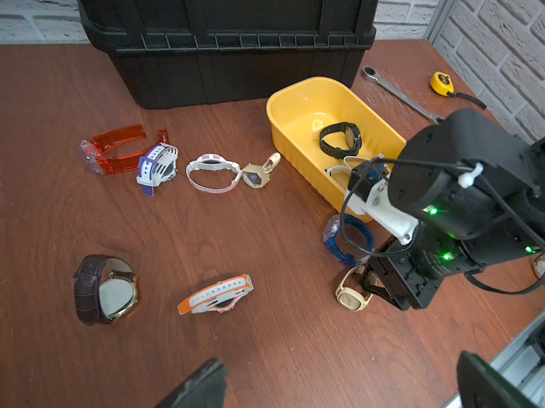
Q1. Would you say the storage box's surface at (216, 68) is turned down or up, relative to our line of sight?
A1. Down

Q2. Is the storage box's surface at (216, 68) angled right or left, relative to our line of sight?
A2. Right

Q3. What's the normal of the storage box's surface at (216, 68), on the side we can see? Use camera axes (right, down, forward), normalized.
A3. (0.30, 0.87, -0.40)

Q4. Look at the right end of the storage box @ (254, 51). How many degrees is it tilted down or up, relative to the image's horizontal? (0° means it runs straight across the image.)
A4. 7° up

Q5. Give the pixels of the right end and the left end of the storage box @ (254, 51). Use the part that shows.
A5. (376, 37) and (104, 69)

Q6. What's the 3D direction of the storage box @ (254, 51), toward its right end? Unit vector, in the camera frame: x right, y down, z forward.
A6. (0.95, -0.30, 0.07)

